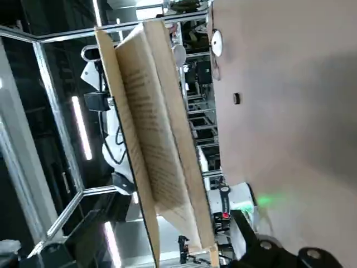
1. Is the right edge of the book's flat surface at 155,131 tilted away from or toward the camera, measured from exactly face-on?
Toward
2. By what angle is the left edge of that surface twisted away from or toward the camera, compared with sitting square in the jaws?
Away by 50°
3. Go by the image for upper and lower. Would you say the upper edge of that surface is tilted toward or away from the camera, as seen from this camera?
Toward
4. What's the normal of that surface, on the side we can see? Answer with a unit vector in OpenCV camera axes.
[-0.77, 0.29, -0.57]
